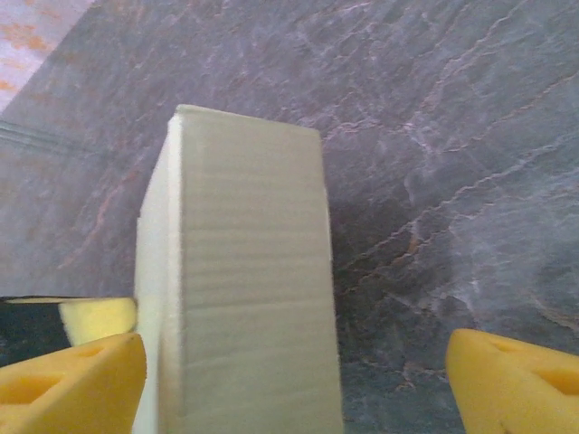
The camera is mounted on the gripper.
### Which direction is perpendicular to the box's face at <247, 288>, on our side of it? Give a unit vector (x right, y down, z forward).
[0.37, -0.21, -0.91]

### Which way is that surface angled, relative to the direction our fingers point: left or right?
right

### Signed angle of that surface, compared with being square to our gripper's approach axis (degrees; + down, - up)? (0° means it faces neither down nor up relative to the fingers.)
-40

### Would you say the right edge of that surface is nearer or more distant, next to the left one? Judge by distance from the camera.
more distant

